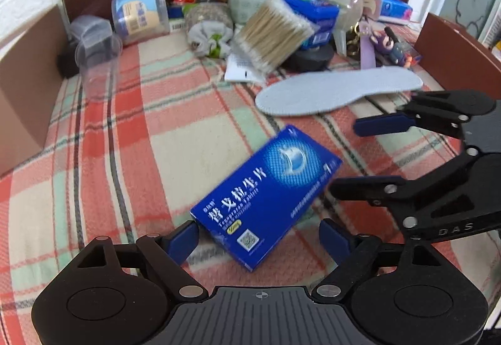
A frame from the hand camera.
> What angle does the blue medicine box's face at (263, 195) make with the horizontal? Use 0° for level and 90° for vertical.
1 degree.
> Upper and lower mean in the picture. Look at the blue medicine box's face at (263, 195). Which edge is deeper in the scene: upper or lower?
Upper.
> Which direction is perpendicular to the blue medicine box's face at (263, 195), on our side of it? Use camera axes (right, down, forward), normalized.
(0.05, -0.50, -0.86)
